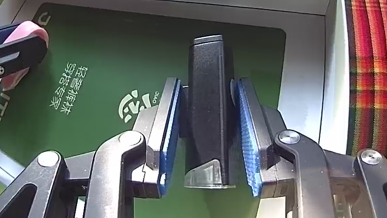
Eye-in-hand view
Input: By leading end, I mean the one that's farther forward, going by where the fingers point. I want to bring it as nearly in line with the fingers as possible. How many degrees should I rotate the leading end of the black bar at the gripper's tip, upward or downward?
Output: turn it 38° down
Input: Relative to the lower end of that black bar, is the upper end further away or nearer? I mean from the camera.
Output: further away
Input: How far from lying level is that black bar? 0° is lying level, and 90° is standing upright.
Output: 1°
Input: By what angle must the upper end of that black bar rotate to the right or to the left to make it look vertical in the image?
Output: turn it 1° left
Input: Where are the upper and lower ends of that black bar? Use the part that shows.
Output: 212,34 and 210,189
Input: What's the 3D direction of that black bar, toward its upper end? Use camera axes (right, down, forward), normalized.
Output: x=0.04, y=-0.95, z=0.31
